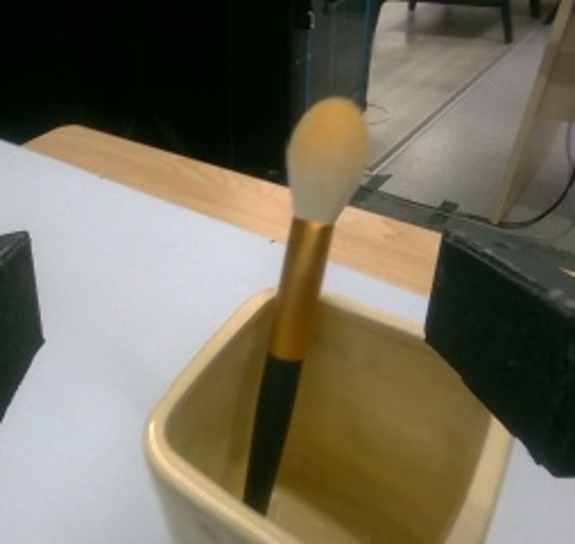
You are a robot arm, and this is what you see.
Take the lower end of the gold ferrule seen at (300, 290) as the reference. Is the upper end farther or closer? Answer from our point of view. Closer
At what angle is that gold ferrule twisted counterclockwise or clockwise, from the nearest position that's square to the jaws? CW by 6°
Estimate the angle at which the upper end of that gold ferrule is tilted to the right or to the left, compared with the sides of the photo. Right by 10°
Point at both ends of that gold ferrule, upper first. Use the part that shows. (312, 221) and (288, 360)
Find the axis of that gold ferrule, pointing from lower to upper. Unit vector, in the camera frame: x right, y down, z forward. (0.15, -0.96, -0.24)
